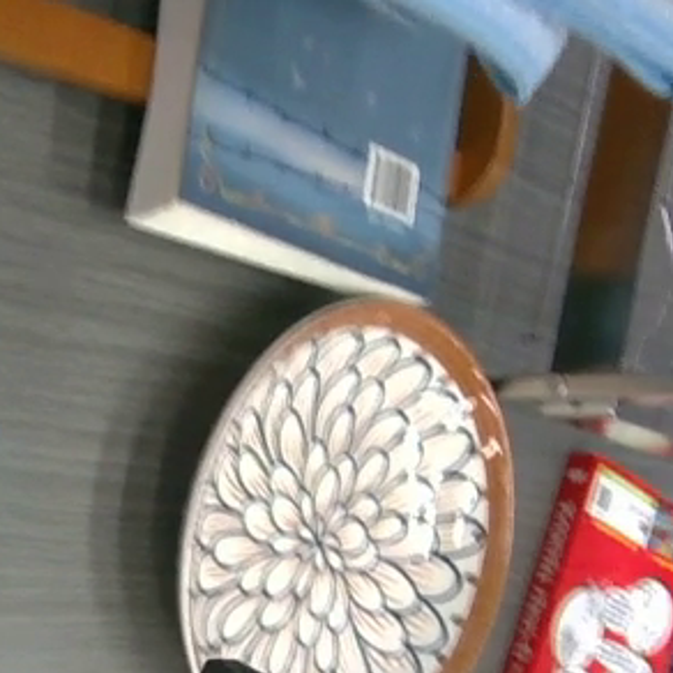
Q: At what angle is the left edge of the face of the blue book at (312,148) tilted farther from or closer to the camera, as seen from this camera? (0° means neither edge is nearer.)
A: 52° closer.
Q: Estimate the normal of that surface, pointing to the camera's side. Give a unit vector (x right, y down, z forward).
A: (0.79, -0.05, -0.61)
